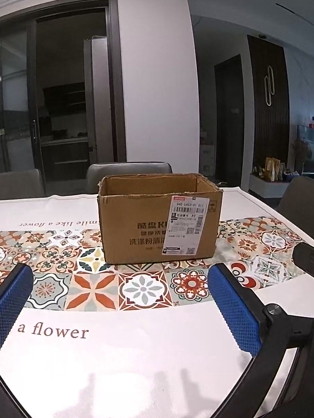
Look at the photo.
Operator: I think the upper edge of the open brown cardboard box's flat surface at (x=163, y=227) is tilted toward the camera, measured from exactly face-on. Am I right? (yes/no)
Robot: yes
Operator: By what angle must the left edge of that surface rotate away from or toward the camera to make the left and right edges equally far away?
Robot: turn it 11 degrees away from the camera
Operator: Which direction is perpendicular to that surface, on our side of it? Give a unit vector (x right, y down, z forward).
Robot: x=0.15, y=0.40, z=-0.90
